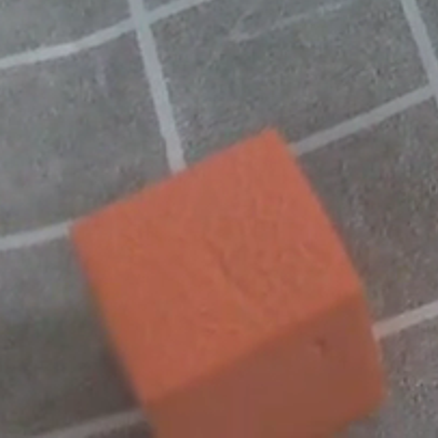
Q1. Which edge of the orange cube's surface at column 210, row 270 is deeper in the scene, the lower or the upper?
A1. The upper edge

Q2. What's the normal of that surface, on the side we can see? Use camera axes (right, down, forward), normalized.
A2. [-0.15, -0.53, -0.83]

